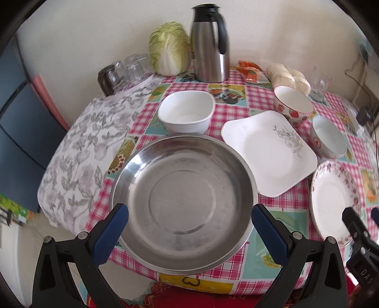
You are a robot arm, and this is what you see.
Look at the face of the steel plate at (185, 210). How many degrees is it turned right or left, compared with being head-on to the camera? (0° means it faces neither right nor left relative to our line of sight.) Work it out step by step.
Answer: Normal (right, down, forward): x=-0.13, y=-0.58, z=-0.80
Result: 9° left
